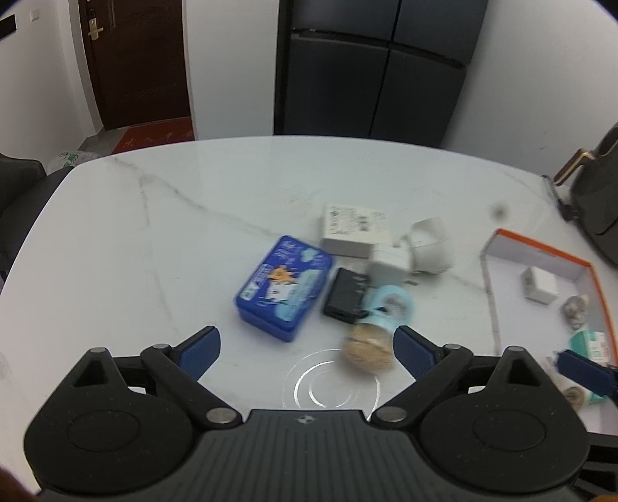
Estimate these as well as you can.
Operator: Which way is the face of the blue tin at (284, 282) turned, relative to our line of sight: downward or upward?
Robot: up
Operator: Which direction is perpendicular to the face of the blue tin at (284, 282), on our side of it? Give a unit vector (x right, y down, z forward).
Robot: x=0.09, y=-0.61, z=-0.79
